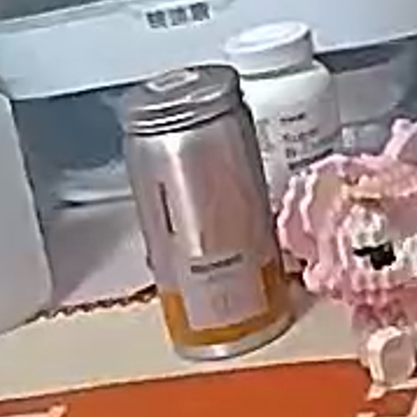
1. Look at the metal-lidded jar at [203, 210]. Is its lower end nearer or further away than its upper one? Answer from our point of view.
Further away
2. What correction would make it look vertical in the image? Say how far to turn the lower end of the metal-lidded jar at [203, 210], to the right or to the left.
Turn it left by 11 degrees
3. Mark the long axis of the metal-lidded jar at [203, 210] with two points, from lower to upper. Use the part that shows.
[232, 351] and [176, 70]
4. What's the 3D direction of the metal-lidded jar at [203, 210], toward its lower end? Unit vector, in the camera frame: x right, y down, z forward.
x=0.21, y=0.94, z=0.26
